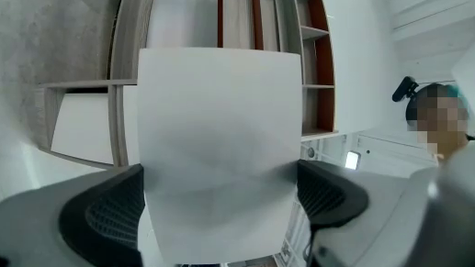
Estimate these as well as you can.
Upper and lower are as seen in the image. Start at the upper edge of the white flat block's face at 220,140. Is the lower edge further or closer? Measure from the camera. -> further
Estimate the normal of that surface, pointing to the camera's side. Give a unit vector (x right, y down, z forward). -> [0.20, 0.27, -0.94]
